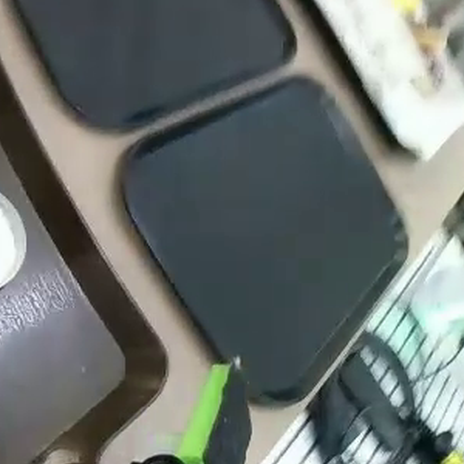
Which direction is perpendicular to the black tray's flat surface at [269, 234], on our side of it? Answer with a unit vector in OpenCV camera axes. x=0.61, y=-0.30, z=-0.74
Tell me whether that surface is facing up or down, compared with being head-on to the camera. up
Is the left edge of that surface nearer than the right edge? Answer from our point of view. yes
